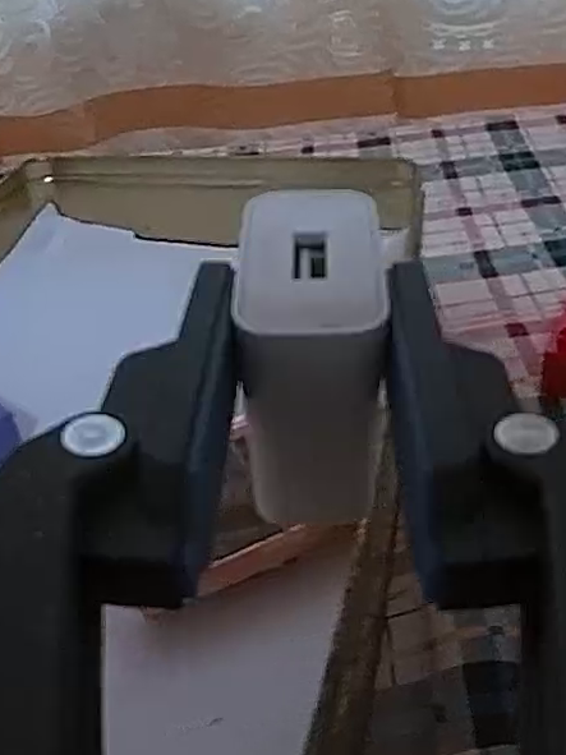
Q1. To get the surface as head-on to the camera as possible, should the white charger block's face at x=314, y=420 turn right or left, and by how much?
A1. Turn it 4° left.

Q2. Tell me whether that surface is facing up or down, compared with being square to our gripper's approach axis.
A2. Down.

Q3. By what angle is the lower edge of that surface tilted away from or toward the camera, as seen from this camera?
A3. 52° away from the camera.

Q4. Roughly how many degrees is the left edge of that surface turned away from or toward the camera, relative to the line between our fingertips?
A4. 1° toward the camera.

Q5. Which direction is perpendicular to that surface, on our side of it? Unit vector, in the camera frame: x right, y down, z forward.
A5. (0.01, 0.75, -0.66)

